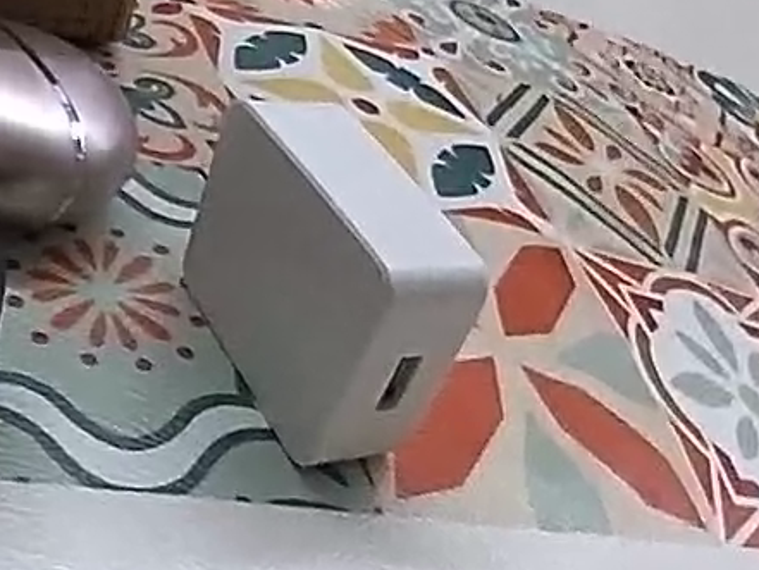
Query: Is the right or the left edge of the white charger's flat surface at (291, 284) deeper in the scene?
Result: The left edge
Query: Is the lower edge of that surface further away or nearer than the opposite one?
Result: Further away
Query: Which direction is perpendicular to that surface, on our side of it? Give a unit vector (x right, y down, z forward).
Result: [-0.75, 0.08, -0.65]
